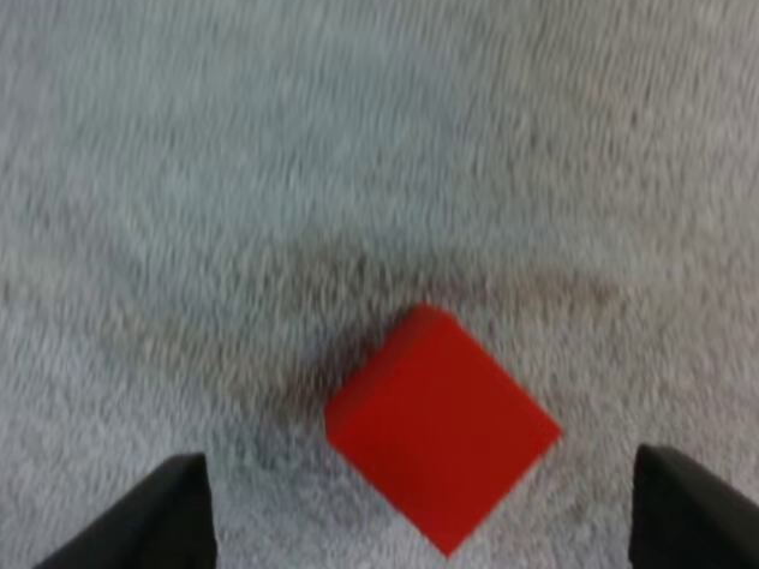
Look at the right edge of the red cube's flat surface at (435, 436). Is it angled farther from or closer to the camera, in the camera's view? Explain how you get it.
Normal (right, down, forward): [0.10, 0.06, -0.99]
Result: farther
